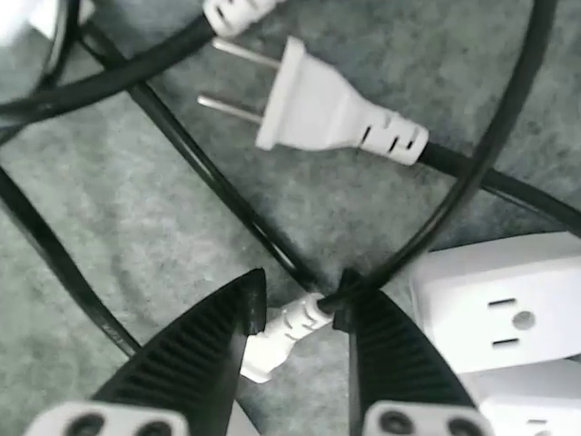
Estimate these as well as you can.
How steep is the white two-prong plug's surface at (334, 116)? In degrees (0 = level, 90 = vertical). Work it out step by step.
Normal (right, down, forward): (0.04, 0.45, -0.89)
Up: (-0.04, 0.43, -0.90)
Result: 5°
